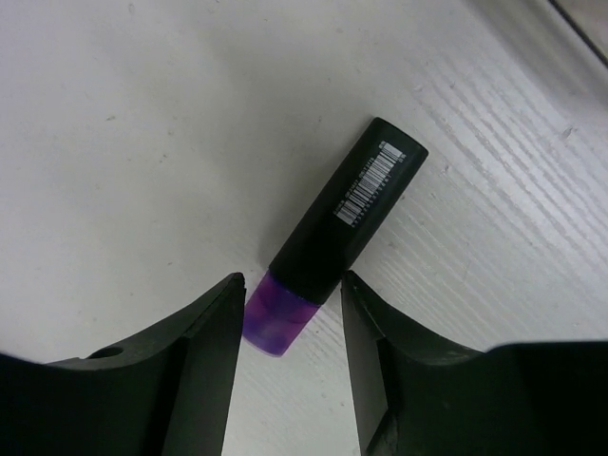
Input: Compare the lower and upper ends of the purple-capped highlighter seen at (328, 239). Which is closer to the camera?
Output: Upper.
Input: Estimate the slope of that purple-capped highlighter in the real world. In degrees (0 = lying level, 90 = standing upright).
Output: 6°.
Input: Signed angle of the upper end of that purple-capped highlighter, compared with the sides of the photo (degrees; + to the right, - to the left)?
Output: 36
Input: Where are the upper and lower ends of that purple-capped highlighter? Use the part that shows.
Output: (404, 133) and (252, 344)
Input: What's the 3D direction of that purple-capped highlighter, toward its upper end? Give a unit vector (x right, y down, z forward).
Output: (0.56, -0.80, -0.21)
